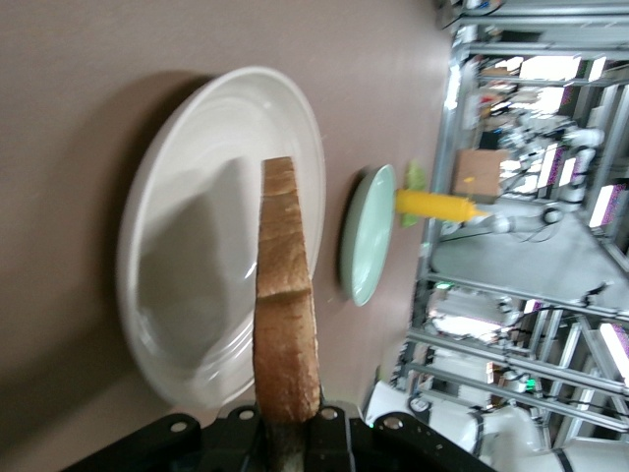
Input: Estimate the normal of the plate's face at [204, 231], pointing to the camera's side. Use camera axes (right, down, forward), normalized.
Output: x=0.92, y=0.17, z=-0.34
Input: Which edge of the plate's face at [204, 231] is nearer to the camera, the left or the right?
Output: Left
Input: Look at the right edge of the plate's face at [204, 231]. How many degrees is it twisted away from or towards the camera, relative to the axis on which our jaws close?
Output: Away by 68 degrees
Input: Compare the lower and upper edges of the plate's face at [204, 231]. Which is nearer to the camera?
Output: Upper
